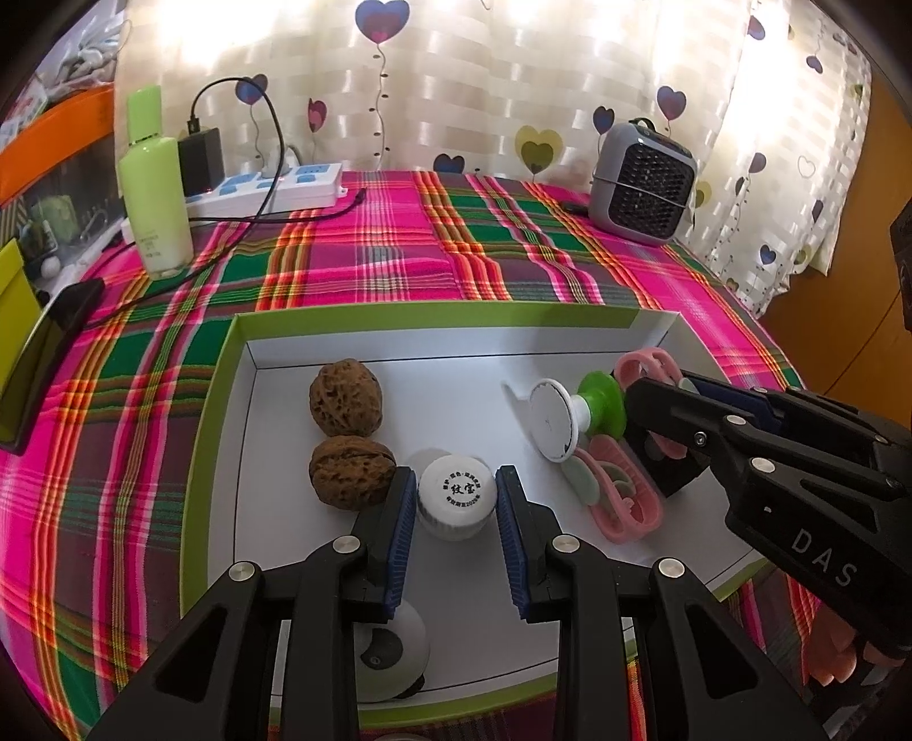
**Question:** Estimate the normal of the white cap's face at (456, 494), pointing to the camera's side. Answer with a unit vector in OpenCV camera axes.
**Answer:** x=0.07, y=-0.67, z=-0.74

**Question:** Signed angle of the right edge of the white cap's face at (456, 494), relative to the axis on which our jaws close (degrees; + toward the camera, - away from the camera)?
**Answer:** -3

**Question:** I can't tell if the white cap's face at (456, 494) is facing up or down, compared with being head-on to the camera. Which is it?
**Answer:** Up

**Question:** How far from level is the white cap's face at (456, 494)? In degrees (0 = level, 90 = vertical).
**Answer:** 4 degrees

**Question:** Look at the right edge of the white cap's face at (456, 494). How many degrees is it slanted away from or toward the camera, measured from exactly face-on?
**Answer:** 4 degrees away

